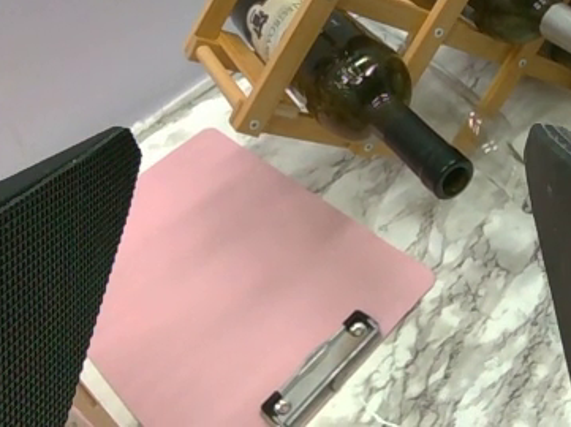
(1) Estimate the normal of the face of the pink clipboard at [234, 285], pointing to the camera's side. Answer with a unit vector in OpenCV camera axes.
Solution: [-0.26, -0.64, -0.72]
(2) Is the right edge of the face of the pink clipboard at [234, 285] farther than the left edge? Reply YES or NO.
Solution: NO
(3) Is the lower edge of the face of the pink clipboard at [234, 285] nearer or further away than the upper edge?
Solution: Nearer
